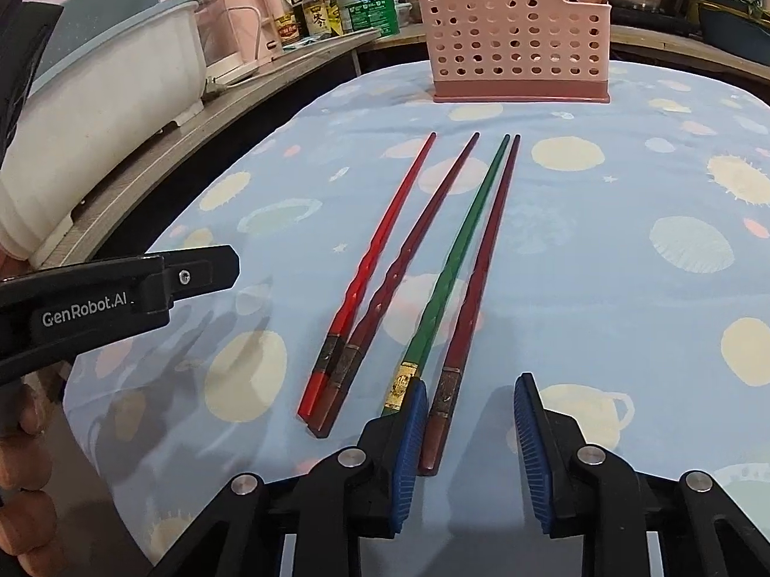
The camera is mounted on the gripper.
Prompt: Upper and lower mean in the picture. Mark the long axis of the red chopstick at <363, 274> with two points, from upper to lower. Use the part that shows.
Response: <435, 132> and <305, 421>

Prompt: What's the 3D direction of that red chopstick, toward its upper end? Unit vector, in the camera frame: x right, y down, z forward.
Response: x=0.28, y=-0.74, z=0.62

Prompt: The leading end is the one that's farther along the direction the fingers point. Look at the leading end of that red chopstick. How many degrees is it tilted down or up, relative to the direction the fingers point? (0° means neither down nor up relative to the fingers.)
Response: 35° up

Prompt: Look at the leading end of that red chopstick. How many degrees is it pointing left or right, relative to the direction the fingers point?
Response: 9° right

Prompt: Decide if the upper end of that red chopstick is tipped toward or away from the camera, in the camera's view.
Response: Away from the camera

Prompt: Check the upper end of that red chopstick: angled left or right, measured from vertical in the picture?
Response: Right

